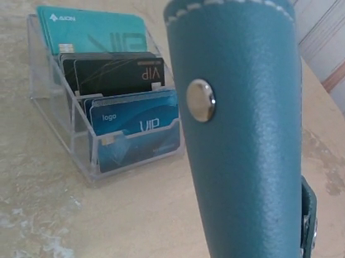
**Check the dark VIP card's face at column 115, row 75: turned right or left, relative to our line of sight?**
Right.

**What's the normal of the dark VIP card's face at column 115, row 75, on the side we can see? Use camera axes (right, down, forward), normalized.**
x=0.65, y=0.11, z=-0.75

